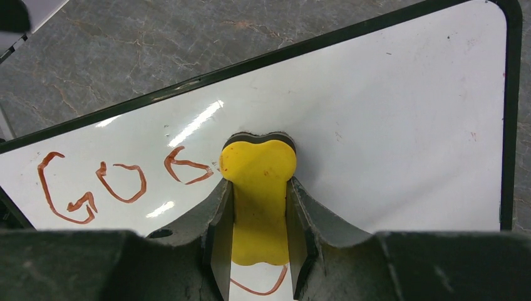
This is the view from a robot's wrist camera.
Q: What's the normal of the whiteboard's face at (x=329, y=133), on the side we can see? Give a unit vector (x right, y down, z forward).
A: x=0.05, y=0.45, z=-0.89
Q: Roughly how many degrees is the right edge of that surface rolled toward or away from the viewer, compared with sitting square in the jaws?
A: 3 degrees away from the viewer
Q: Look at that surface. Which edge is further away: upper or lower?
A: The lower edge
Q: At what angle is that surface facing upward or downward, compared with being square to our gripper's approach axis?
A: 24 degrees upward
